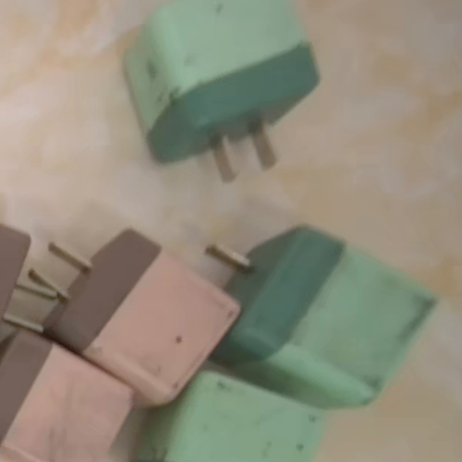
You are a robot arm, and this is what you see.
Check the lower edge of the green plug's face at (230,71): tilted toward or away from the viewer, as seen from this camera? toward
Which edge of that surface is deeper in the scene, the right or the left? right
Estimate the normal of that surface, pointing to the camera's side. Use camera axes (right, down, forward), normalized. (0.47, -0.36, -0.81)
